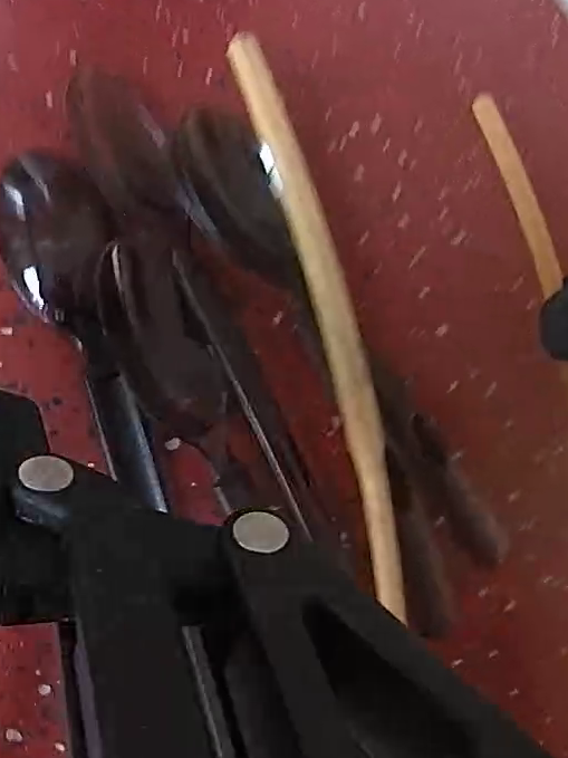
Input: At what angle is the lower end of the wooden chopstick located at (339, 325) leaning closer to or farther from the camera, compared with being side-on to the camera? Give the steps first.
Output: Ends: lower (391, 623); upper (237, 36)
Axis, upper to lower (right, down, forward): [0.27, 0.96, -0.01]
Result: 4 degrees closer to the camera.
